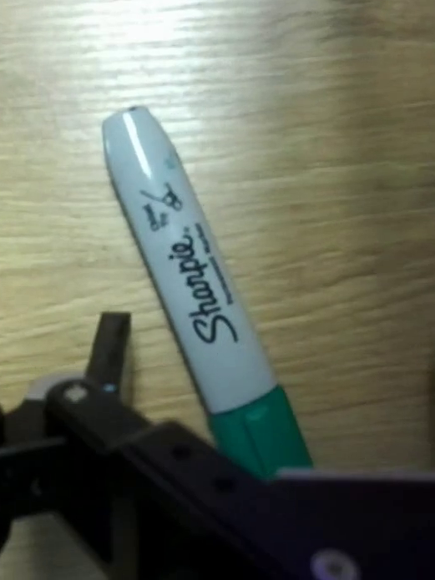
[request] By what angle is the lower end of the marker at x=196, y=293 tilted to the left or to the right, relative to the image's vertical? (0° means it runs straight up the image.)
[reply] right by 22 deg
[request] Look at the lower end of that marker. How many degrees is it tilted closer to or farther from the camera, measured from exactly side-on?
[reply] farther by 2 deg
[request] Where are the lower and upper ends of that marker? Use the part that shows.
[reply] x=272, y=480 and x=122, y=110
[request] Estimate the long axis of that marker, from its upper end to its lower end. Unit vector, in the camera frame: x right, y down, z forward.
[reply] x=0.37, y=0.93, z=0.03
